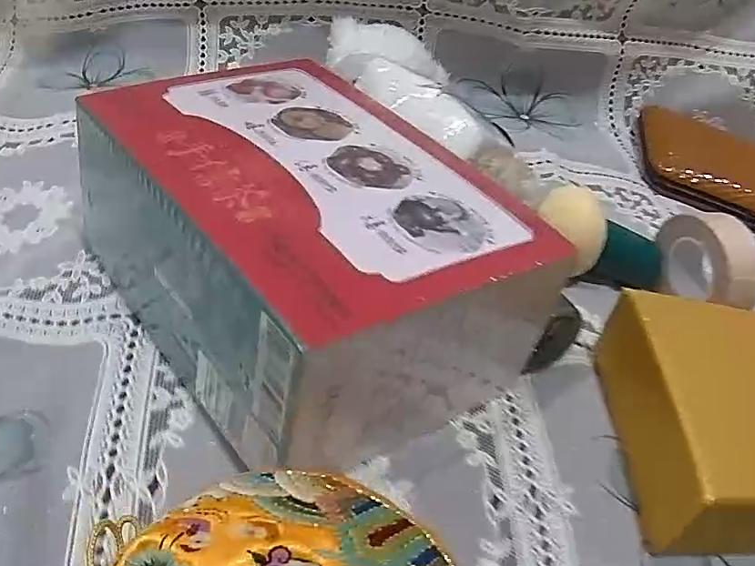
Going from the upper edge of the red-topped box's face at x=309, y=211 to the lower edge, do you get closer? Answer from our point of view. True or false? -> true
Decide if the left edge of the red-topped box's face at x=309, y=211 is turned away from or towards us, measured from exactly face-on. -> towards us
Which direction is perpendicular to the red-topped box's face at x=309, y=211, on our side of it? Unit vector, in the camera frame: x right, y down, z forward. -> x=0.21, y=-0.76, z=-0.62
